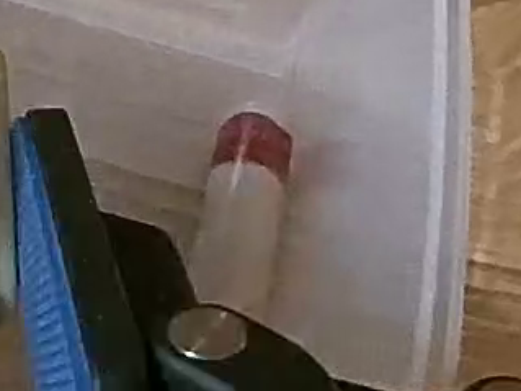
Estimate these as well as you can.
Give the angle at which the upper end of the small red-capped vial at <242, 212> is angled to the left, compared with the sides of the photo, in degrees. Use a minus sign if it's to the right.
-10

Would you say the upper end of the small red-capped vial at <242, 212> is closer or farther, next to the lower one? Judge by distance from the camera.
farther

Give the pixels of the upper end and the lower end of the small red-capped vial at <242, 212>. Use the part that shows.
<258, 111> and <223, 313>

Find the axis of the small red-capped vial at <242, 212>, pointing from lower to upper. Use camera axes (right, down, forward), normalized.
x=0.12, y=-0.87, z=0.47

